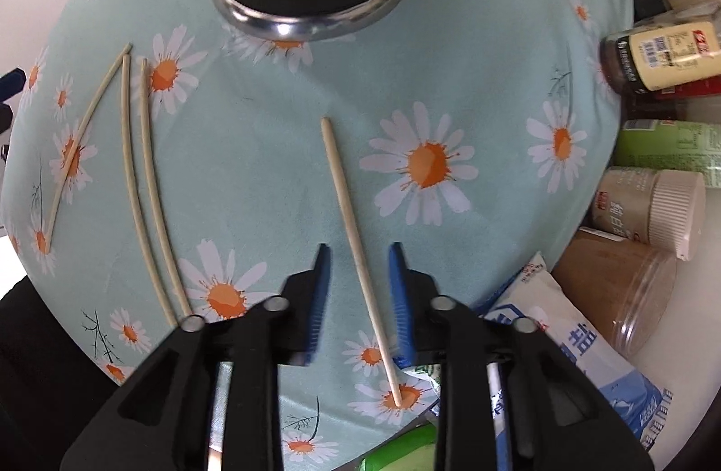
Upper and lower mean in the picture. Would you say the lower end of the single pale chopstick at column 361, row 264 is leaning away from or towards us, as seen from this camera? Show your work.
Ends: lower column 401, row 407; upper column 323, row 117
Axis, upper to lower (right, down, forward): [0.24, 0.93, 0.29]
Result: away
